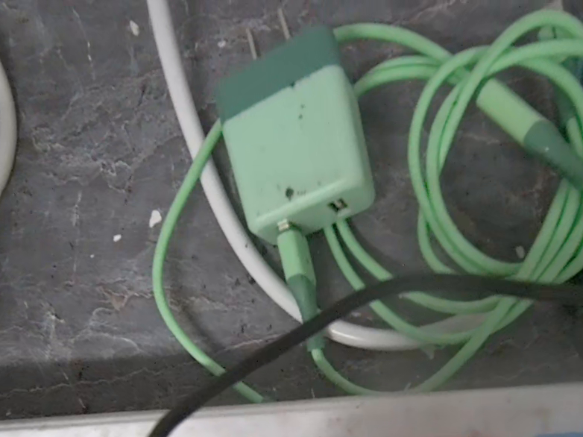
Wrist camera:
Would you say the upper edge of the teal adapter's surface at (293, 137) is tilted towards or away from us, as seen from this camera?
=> away
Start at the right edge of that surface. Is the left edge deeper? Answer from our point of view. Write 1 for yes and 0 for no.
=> 1
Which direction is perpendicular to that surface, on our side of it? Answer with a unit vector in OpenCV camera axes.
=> (-0.32, -0.30, -0.90)
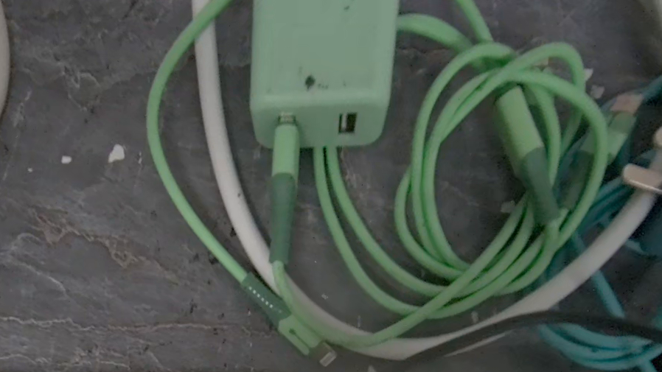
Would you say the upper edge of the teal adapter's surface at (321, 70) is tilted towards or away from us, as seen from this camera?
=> away
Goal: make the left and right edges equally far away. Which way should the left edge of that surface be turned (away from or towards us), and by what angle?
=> turn it 2 deg away from us
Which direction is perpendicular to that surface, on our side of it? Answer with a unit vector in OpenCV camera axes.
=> (0.05, -0.33, -0.94)
